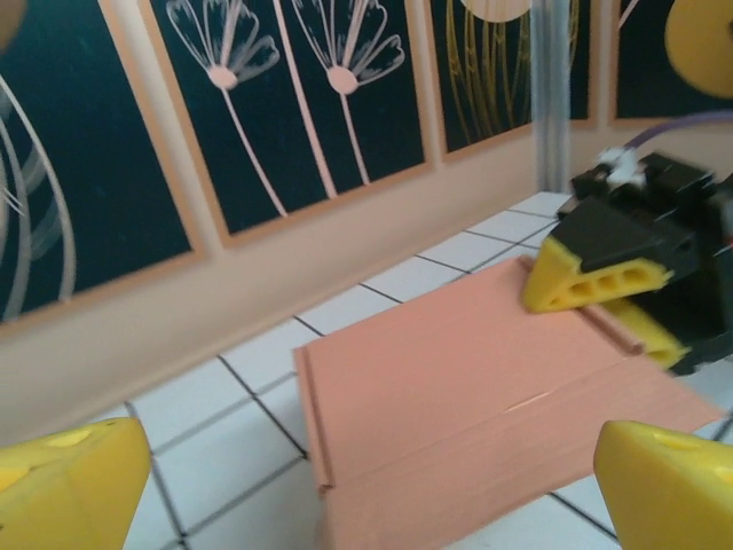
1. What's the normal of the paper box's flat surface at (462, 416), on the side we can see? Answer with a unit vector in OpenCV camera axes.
x=-0.32, y=-0.81, z=-0.50
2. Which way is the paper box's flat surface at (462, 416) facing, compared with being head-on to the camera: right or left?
Left.
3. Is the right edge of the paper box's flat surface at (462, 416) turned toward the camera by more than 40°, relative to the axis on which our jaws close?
No.
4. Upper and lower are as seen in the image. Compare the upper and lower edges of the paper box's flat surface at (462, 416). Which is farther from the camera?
Upper.
